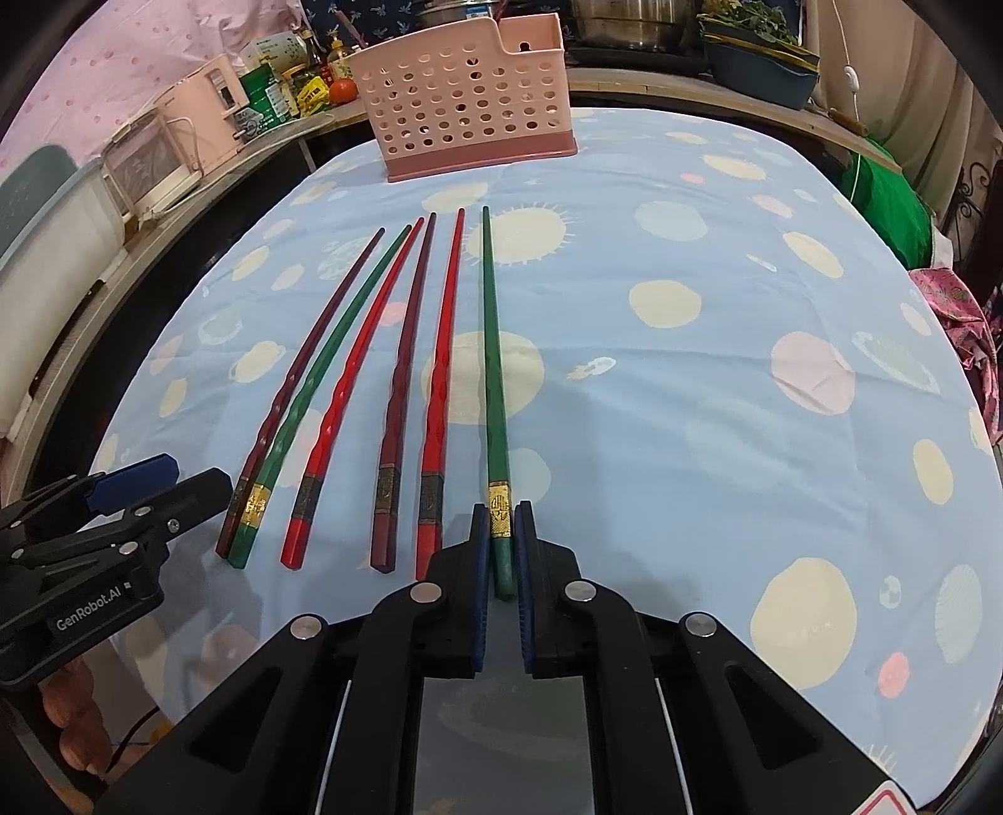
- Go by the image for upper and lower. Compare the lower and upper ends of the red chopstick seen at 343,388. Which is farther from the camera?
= Upper
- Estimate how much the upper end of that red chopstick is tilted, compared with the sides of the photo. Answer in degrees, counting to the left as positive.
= -21
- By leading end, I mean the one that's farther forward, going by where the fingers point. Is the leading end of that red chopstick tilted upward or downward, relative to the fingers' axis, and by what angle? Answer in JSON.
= {"direction": "up", "degrees": 44}
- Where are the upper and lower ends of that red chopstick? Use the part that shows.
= 423,217 and 289,568
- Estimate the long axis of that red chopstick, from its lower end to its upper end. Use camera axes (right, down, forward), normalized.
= [0.11, -0.84, 0.54]
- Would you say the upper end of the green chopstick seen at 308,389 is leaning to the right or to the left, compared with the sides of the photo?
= Right
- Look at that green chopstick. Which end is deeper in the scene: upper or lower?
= Upper
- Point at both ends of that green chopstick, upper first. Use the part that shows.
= 410,225 and 234,567
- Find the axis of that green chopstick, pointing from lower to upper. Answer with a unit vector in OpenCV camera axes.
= [0.21, -0.83, 0.51]
